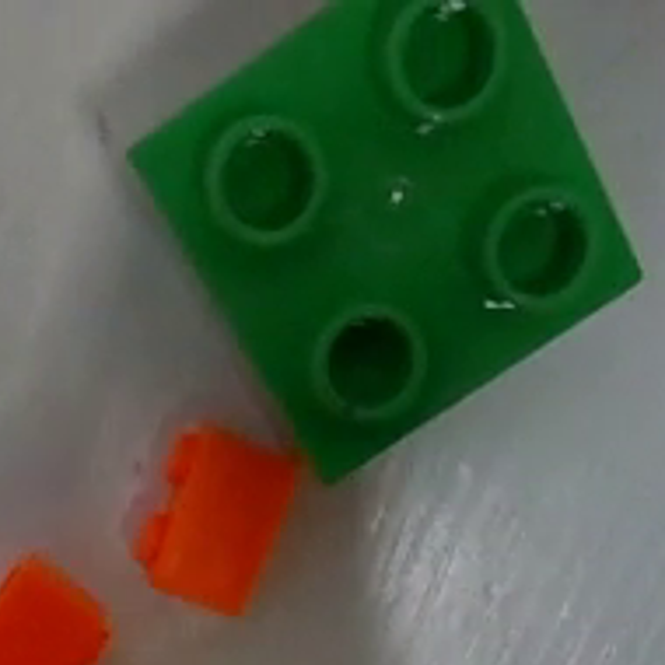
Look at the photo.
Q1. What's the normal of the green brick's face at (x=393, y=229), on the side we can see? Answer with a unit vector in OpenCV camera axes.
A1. [0.16, 0.05, -0.99]

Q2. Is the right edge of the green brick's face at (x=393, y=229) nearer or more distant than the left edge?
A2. more distant

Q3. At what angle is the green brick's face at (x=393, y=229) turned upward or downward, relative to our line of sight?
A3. 0°

